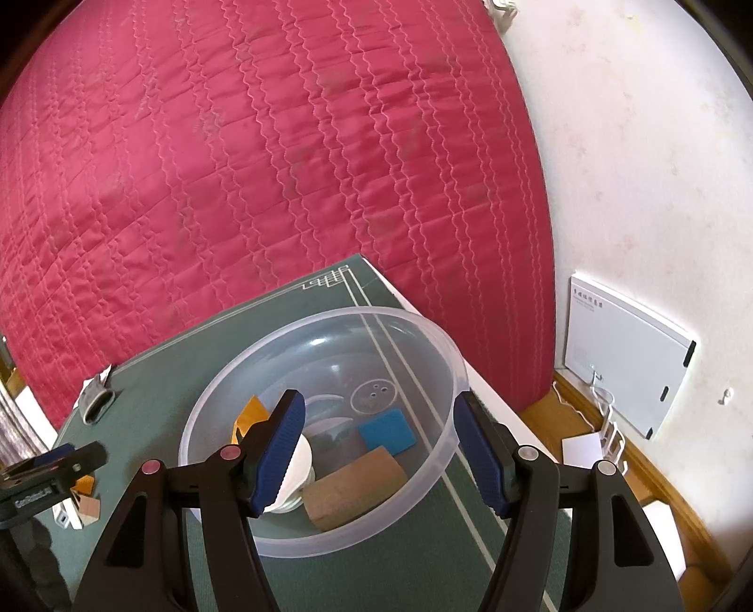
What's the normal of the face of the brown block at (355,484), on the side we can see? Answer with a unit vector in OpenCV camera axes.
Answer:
(-0.19, -0.77, -0.60)
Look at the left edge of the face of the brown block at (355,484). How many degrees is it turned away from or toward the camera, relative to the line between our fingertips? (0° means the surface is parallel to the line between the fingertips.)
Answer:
away by 11 degrees
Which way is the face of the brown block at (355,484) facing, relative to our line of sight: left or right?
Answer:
left
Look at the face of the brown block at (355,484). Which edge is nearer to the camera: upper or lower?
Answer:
lower
